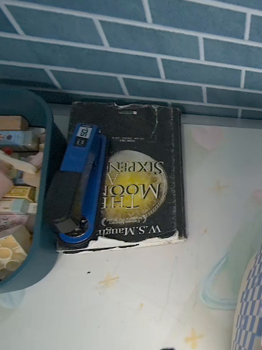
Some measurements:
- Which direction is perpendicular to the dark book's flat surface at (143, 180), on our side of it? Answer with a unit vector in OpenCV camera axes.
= x=-0.26, y=-0.46, z=-0.85
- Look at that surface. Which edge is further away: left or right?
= the left edge
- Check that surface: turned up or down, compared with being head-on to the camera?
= up
